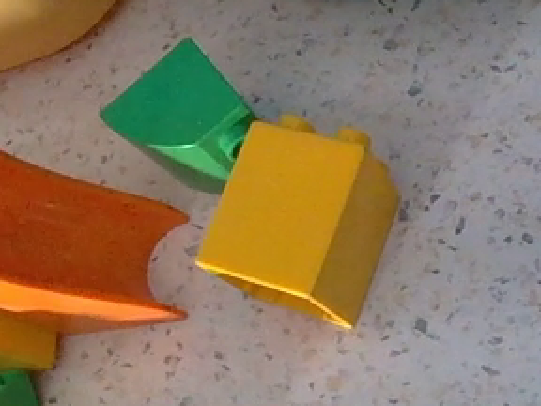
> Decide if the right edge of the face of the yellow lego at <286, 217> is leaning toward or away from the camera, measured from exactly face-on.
Toward.
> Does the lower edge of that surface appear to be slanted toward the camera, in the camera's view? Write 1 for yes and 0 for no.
1
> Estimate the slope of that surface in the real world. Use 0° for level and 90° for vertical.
1 degree.
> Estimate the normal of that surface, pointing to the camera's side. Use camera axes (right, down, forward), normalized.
x=-0.39, y=-0.37, z=-0.84
